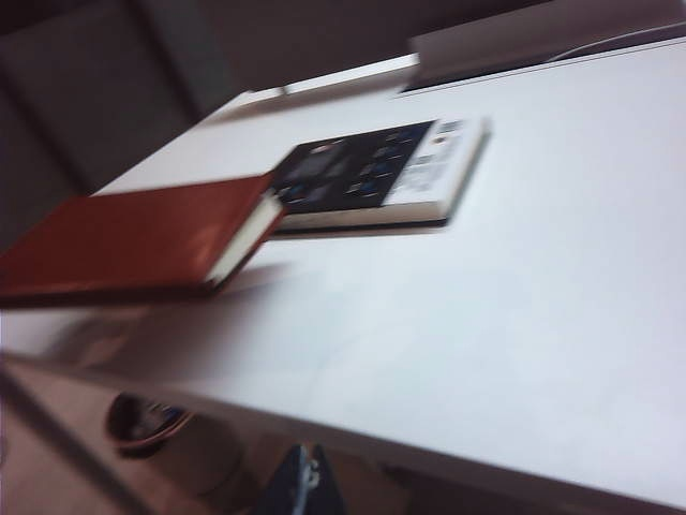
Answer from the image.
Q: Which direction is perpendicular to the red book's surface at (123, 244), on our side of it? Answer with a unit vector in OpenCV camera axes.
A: x=-0.26, y=-0.77, z=-0.58
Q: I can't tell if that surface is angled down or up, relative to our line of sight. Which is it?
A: Up.
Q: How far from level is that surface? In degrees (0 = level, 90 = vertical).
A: 6°.
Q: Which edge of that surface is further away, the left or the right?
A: Left.
